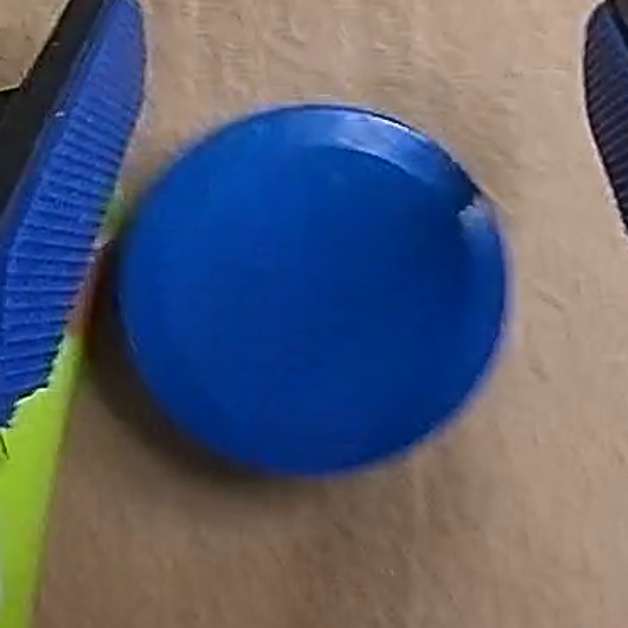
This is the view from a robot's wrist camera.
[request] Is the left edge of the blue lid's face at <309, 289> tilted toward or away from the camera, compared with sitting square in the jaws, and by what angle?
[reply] Toward the camera by 10 degrees.
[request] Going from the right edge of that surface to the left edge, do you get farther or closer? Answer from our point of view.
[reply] Closer.
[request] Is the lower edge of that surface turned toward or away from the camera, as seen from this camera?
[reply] Away from the camera.
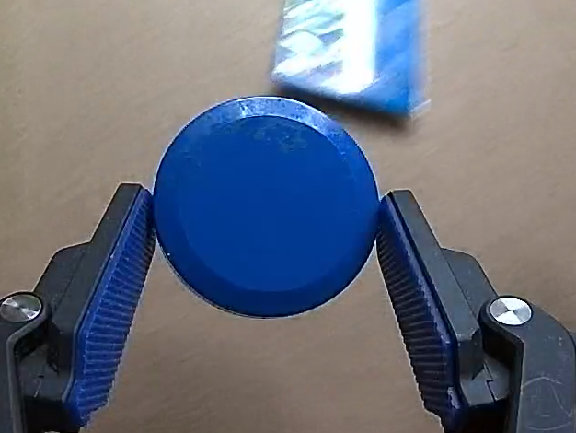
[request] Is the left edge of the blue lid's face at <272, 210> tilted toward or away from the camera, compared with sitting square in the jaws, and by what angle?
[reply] Toward the camera by 4 degrees.
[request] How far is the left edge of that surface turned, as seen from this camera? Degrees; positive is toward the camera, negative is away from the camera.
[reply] 6
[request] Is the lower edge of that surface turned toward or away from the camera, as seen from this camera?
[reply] Toward the camera.
